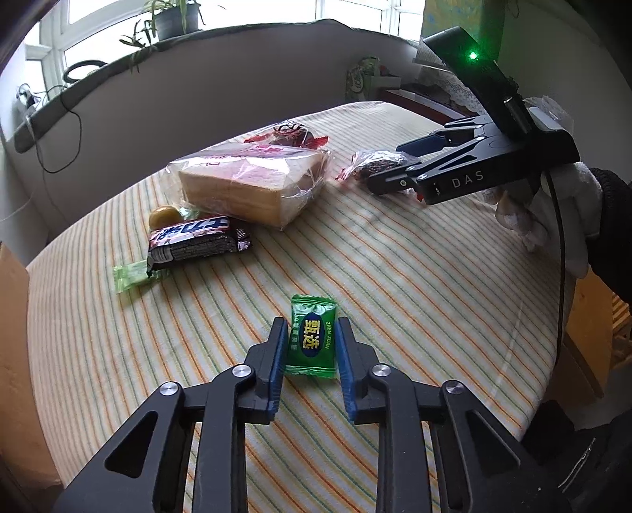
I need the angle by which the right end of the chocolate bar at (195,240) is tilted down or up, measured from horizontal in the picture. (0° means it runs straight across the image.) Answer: Up by 13°.
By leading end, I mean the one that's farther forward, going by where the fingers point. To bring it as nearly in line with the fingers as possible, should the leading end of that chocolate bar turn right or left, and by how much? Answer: Turn it left by 68°.
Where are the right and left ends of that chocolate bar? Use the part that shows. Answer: (248,229) and (142,253)
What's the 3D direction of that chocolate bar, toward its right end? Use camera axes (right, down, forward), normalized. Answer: x=0.91, y=-0.21, z=0.36
